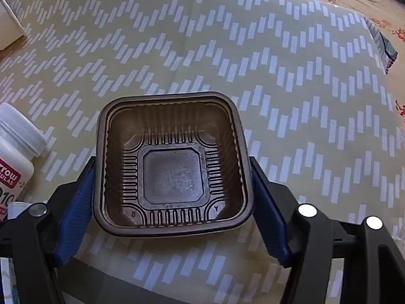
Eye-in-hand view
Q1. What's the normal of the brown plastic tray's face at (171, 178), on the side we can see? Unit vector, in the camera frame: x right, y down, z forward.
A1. (0.07, -0.39, -0.92)

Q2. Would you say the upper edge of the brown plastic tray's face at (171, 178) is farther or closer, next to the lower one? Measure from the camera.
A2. Farther

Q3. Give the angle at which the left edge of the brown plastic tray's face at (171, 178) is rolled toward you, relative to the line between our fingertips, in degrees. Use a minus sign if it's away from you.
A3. -2

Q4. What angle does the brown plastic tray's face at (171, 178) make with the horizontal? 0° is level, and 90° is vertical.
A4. 3°

